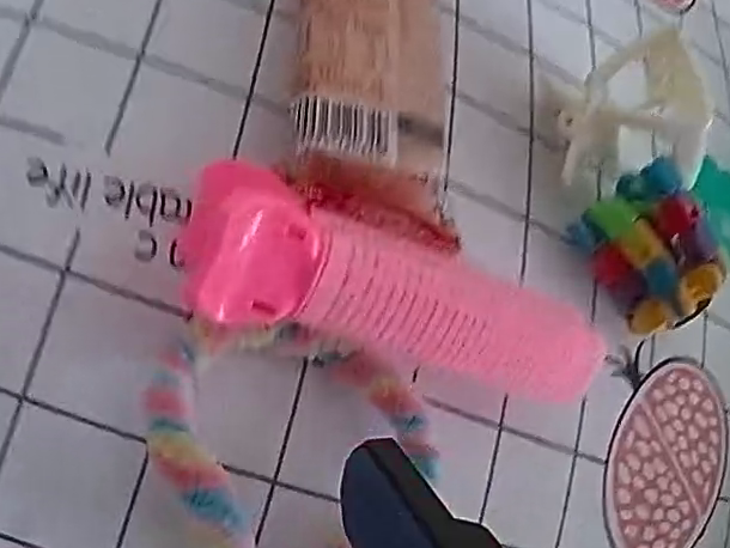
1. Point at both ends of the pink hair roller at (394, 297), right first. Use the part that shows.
(601, 367) and (182, 230)
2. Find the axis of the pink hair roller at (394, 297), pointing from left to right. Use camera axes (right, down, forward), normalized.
[0.85, 0.27, 0.45]
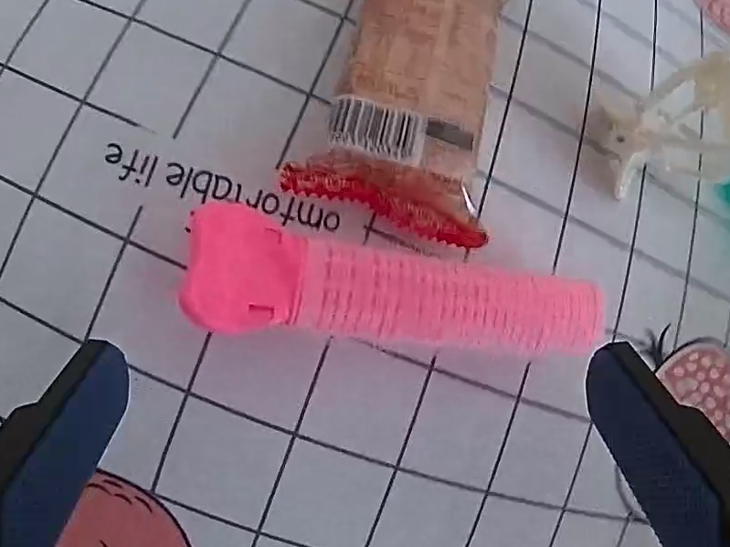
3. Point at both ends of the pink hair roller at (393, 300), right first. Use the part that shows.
(604, 325) and (182, 264)
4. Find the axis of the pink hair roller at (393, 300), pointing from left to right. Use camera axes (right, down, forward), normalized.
[0.95, 0.16, 0.27]
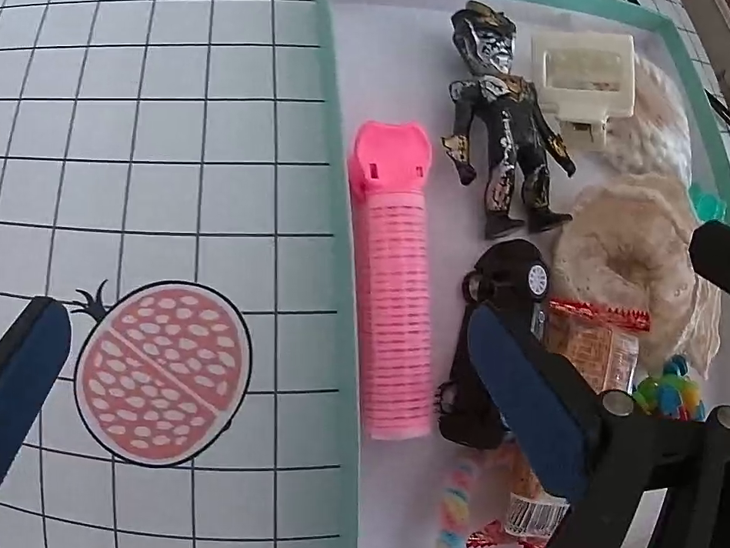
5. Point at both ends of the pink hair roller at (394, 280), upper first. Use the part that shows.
(383, 120) and (395, 440)
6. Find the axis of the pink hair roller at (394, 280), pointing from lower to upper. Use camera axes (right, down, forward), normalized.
[-0.04, -0.99, 0.12]
